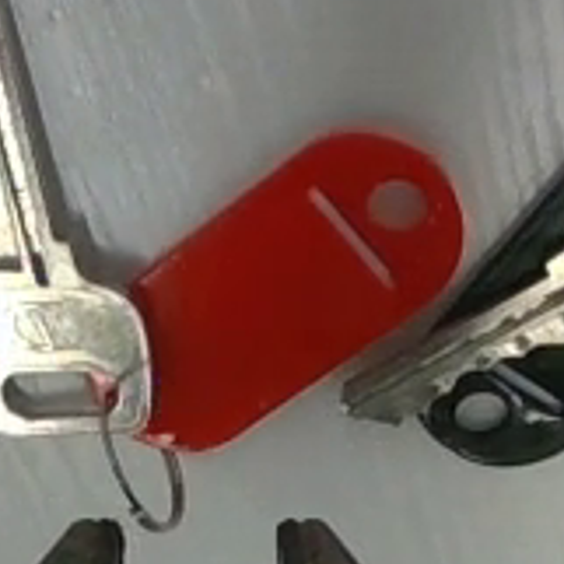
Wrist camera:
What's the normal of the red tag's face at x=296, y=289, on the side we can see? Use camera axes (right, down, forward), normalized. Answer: (-0.07, 0.39, -0.92)
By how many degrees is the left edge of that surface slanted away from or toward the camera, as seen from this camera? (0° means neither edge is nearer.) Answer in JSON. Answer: {"direction": "away", "degrees": 4}
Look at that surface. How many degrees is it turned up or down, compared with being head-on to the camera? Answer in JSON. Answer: {"direction": "down", "degrees": 23}
